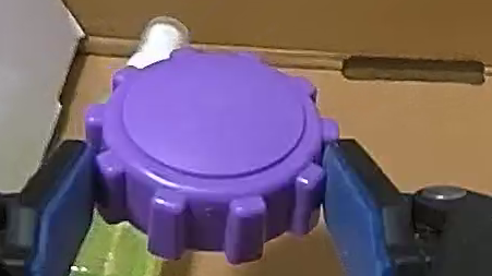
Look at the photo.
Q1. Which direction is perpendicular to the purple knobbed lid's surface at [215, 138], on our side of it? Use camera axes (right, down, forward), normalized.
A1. x=0.05, y=-0.69, z=-0.72

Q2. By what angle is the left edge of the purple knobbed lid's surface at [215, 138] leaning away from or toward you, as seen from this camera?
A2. toward by 2°

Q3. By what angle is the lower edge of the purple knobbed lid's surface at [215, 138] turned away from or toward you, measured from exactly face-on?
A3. toward by 43°

